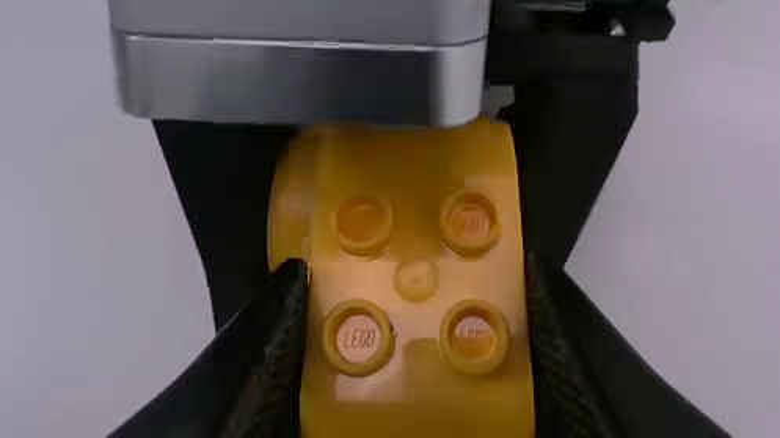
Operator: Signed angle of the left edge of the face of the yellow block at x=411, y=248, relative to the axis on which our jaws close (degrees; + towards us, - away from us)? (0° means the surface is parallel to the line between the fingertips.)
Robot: -4
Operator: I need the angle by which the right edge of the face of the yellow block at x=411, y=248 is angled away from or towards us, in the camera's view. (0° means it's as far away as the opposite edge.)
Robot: towards by 5 degrees
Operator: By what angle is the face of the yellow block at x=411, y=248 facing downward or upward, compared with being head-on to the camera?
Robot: up by 15 degrees
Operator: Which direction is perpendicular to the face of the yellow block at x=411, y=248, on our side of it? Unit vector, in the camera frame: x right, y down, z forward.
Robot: x=-0.12, y=-0.29, z=-0.95
